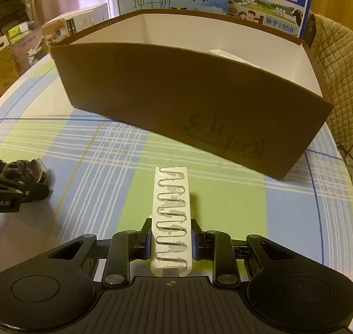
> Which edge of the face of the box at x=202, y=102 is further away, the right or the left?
left
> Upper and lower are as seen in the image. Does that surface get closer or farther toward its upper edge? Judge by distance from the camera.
closer
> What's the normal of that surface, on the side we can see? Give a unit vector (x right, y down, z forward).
[-0.44, 0.74, -0.51]
